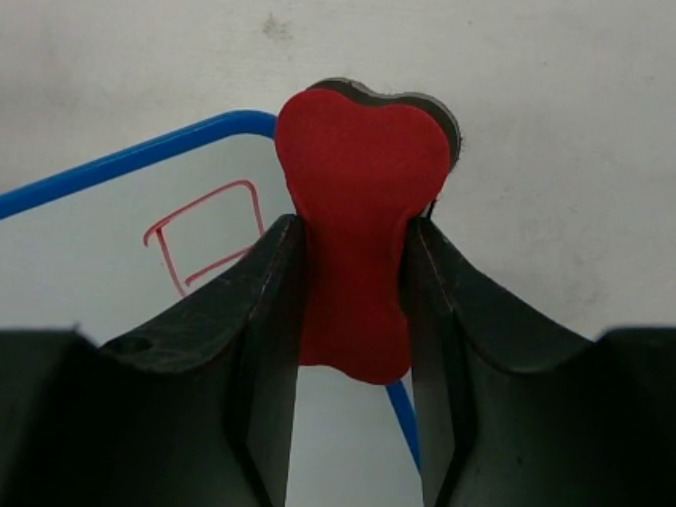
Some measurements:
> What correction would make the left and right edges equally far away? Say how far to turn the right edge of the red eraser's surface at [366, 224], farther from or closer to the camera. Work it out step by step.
Normal (right, down, forward): [-0.18, 0.36, -0.91]
Result: Turn it farther from the camera by 8°
